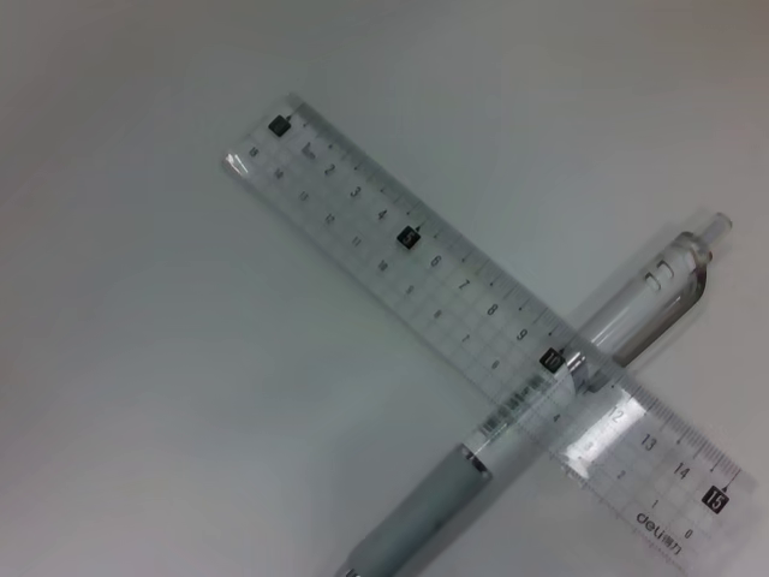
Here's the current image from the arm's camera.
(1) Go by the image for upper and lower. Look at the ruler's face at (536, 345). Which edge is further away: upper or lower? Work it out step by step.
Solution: Normal (right, down, forward): (-0.07, -0.27, -0.96)
Result: Upper.
